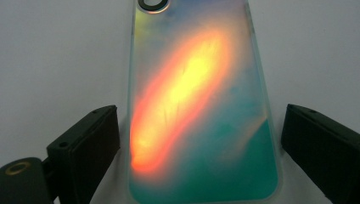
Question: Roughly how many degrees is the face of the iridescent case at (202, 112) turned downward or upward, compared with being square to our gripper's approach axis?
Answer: 33° up

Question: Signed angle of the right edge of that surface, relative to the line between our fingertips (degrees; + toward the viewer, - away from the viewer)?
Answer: -1

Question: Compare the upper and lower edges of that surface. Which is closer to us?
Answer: Lower

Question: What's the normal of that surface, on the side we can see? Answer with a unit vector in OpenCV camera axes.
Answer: [0.01, -0.26, -0.97]

